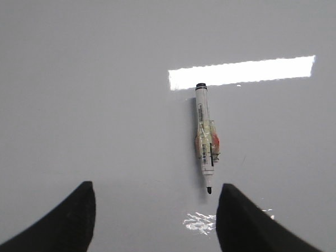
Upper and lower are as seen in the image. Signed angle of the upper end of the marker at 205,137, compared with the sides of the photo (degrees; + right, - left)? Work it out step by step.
Ends: upper 201,83; lower 210,194
Result: -5

